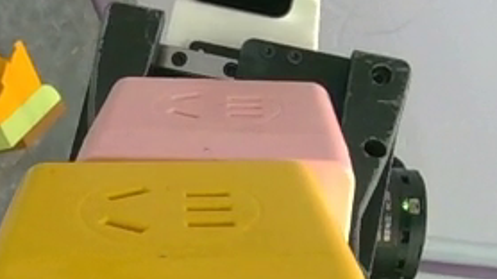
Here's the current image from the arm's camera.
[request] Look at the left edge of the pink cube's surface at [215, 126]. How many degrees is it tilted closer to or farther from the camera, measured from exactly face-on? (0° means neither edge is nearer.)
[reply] Closer by 1 deg.
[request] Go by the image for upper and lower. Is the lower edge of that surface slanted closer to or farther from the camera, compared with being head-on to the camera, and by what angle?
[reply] Closer by 68 deg.
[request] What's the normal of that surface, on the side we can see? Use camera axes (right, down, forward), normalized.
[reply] (0.03, -0.92, -0.39)
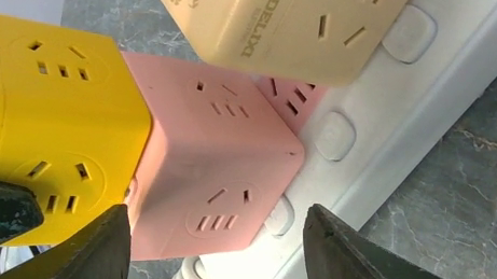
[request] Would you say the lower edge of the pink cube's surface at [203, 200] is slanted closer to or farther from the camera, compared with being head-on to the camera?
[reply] Farther.
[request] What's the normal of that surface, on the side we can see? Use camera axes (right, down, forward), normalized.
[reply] (0.45, 0.61, -0.65)
